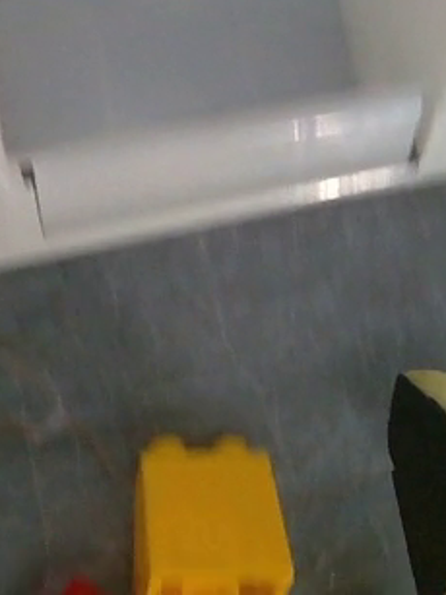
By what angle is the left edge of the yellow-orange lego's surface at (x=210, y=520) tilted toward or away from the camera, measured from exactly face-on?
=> 13° toward the camera
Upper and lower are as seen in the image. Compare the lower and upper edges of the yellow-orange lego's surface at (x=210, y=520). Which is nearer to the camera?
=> the lower edge
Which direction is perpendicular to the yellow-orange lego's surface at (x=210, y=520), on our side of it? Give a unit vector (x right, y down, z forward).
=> [0.22, -0.62, -0.76]
